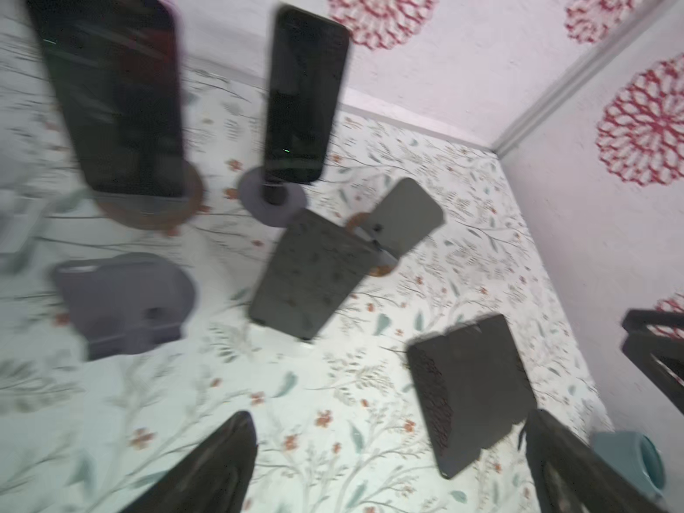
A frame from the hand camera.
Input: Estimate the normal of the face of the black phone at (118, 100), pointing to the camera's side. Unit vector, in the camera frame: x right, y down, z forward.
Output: [0.25, 0.78, -0.57]
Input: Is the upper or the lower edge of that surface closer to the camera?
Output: Upper
